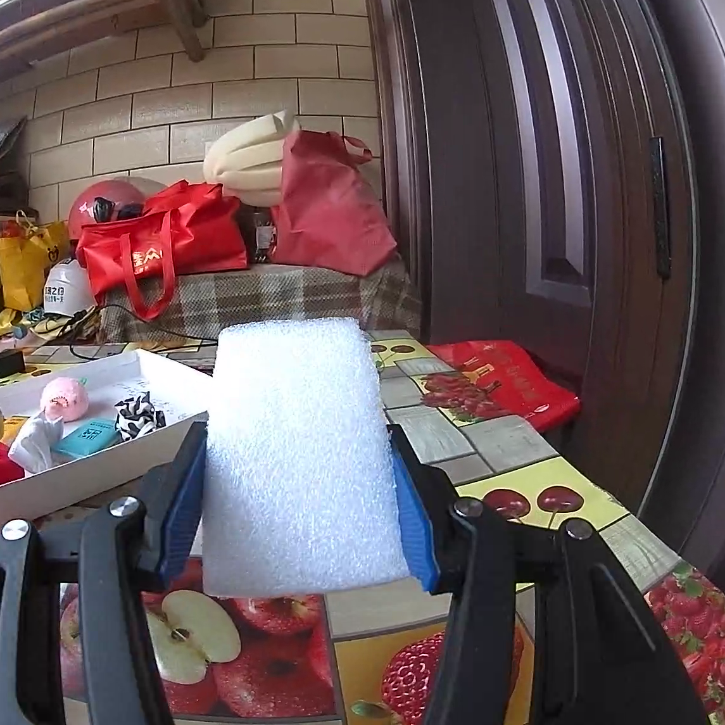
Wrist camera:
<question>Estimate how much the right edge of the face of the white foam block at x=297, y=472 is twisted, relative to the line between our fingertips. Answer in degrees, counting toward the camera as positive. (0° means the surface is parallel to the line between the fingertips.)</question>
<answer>4</answer>
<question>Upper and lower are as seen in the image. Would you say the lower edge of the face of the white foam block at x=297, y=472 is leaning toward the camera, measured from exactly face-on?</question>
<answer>Yes</answer>
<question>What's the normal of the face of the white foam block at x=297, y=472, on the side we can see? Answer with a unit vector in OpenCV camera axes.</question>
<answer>(0.06, -0.57, -0.82)</answer>
